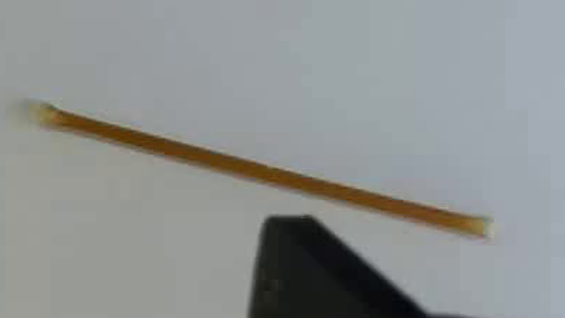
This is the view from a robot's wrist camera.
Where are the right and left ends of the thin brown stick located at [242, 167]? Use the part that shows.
[490, 232] and [32, 112]
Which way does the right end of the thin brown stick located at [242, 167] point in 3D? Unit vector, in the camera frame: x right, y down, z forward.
(0.90, 0.25, 0.36)
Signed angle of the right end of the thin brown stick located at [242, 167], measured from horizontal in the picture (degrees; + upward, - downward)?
-15
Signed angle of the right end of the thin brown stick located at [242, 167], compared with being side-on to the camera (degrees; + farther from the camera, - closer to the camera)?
20
